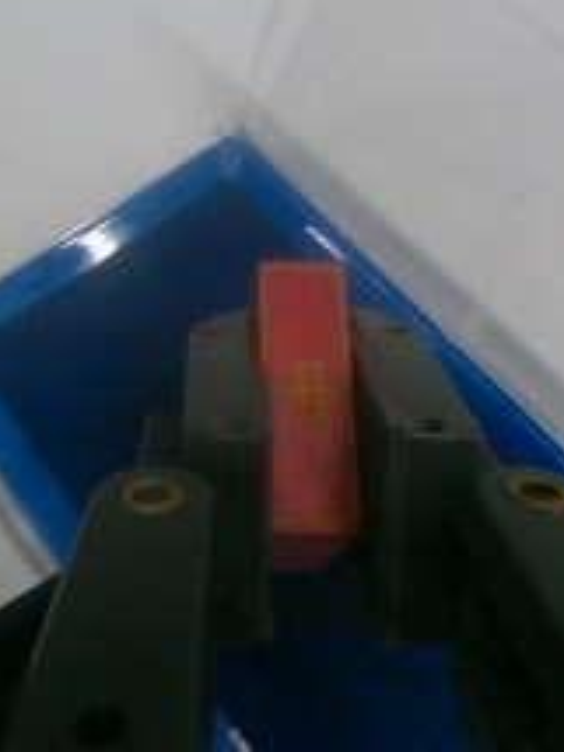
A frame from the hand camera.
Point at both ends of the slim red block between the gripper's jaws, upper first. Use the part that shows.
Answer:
[298, 258] and [321, 568]
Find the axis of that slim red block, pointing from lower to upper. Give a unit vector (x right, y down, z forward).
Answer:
x=-0.05, y=-0.92, z=0.38
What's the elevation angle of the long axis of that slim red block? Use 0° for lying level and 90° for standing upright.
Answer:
1 degree
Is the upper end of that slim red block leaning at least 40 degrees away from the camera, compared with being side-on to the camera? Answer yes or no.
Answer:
No
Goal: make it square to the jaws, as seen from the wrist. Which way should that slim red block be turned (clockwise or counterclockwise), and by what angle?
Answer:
Turn it clockwise by 2 degrees
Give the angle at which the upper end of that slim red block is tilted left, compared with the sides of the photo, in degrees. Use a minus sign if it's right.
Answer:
4
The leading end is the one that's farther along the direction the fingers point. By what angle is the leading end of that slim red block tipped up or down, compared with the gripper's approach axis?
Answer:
Up by 46 degrees
